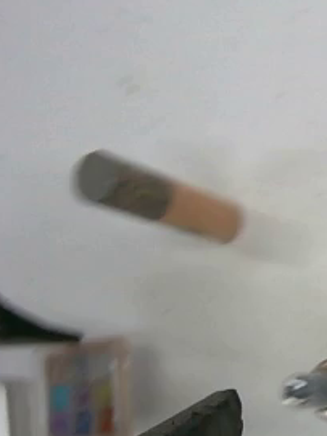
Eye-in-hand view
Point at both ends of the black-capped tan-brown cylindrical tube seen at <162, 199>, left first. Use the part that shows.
<74, 169> and <240, 227>

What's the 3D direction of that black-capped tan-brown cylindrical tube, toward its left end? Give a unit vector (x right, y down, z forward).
x=-0.69, y=-0.22, z=-0.69

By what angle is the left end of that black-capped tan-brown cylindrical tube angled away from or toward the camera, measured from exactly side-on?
44 degrees toward

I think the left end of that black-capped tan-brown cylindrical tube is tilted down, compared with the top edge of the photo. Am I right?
nope

